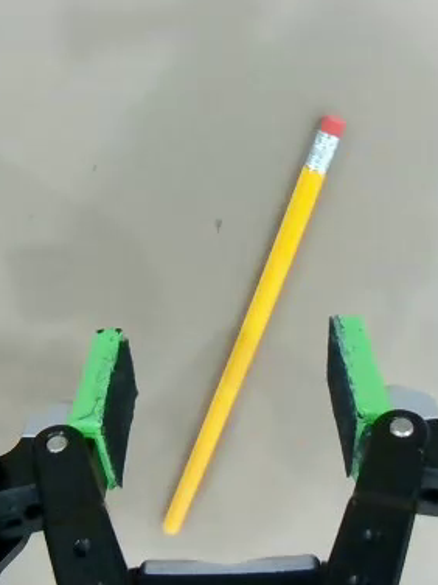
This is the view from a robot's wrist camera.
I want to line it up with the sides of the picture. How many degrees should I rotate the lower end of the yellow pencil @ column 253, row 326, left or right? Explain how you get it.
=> Ends: lower column 167, row 533; upper column 334, row 116
Result: turn it 22 degrees right
